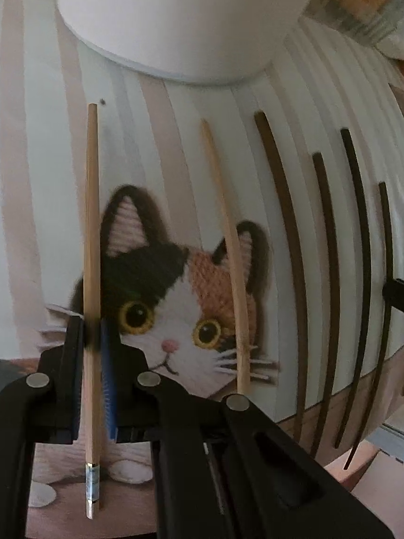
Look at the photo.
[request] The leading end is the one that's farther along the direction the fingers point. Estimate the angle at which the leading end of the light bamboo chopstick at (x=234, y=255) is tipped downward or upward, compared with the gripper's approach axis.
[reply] 69 degrees up.
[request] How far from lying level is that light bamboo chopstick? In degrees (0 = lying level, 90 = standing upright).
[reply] 2 degrees.
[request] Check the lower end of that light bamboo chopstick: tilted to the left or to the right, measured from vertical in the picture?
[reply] Right.
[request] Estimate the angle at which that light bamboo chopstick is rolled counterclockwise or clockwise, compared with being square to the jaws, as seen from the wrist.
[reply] 9 degrees CCW.
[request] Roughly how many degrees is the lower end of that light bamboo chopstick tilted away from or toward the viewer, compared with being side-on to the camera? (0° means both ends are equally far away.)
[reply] 0 degrees.
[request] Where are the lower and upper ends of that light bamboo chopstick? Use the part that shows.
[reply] (x=243, y=394) and (x=202, y=120)
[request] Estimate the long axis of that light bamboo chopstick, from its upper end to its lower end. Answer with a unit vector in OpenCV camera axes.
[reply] x=0.15, y=0.99, z=0.03
